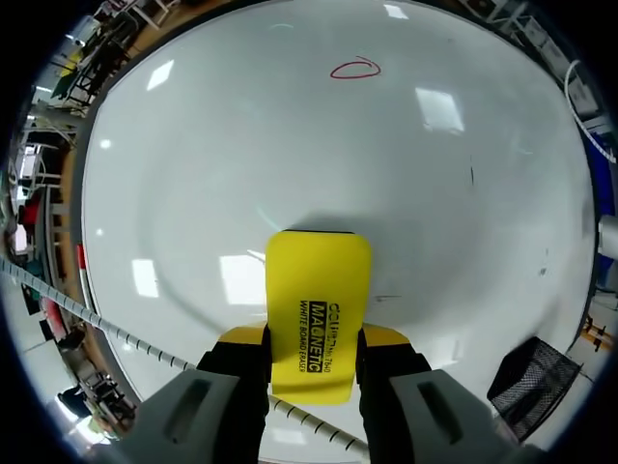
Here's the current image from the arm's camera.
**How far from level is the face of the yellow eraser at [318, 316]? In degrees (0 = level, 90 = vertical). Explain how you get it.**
Normal (right, down, forward): (-0.05, -0.02, -1.00)
Up: (-0.11, 0.04, -0.99)
Result: 5°

